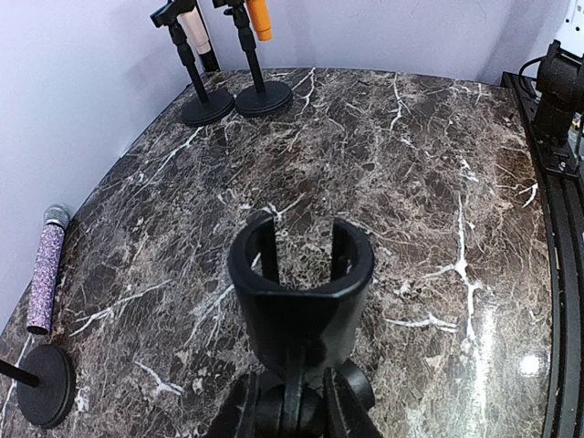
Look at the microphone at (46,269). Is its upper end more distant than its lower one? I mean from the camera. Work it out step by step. Ends: upper (60,206); lower (37,334)
Axis, lower to upper (right, down, forward): (-0.30, -0.73, 0.62)
Result: yes
